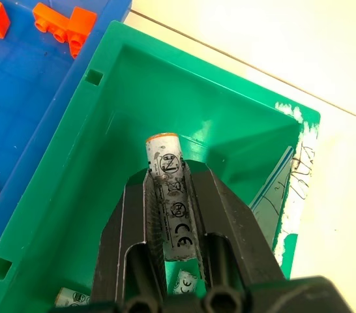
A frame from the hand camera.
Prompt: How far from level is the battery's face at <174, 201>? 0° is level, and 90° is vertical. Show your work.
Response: Normal (right, down, forward): (0.03, -0.29, -0.96)
Up: (0.39, -0.22, -0.89)
Result: 22 degrees

